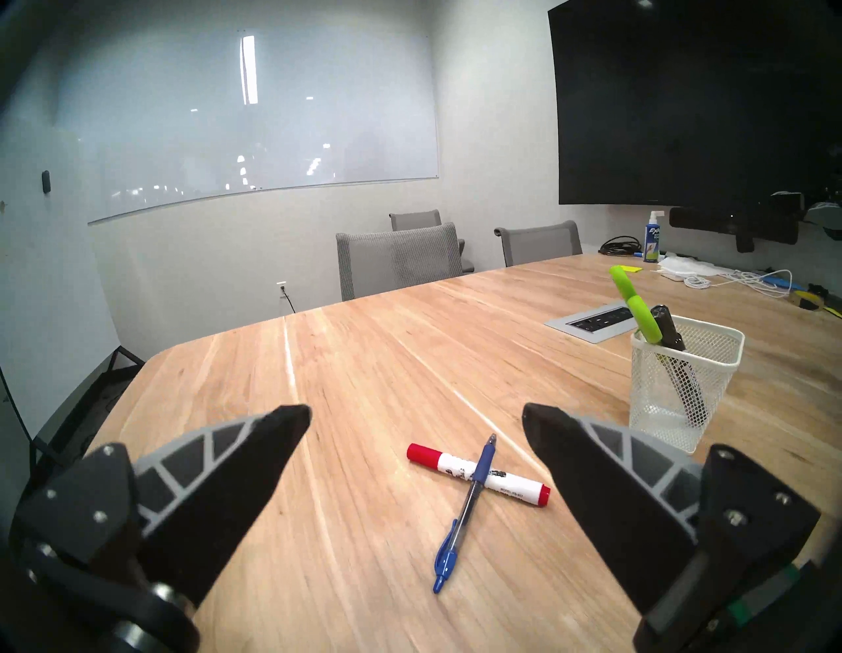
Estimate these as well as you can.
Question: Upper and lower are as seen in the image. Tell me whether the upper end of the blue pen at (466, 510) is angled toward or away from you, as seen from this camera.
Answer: Away from me

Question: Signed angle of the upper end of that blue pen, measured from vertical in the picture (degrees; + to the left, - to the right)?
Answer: -22

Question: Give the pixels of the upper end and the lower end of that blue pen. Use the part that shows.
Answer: (495, 434) and (431, 591)

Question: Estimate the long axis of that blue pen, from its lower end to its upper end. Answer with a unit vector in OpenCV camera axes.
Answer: x=0.44, y=-0.54, z=0.72

